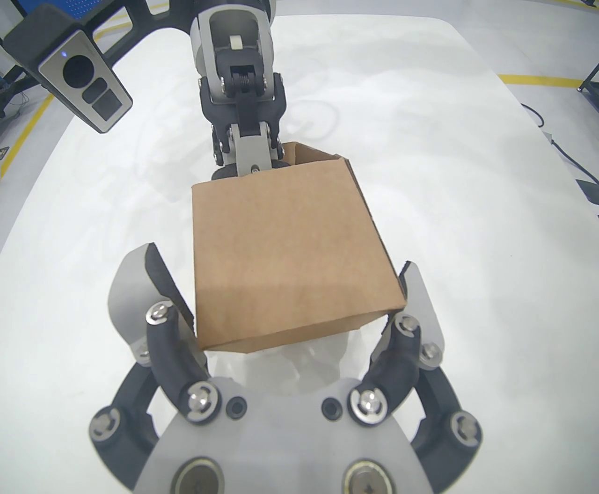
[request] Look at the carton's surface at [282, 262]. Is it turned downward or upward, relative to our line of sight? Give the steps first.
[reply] Normal (right, down, forward): [-0.01, -0.45, -0.90]
Result: Up
